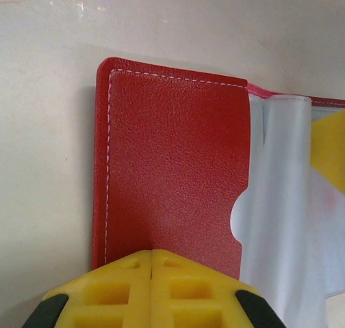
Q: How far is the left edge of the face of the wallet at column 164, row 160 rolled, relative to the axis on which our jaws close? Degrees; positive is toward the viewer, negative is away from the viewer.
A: 24
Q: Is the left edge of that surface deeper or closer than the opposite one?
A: Closer
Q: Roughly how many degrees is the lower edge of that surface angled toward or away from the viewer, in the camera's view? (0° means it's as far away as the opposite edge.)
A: Away by 5 degrees
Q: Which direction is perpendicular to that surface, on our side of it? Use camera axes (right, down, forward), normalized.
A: x=0.48, y=0.08, z=-0.88
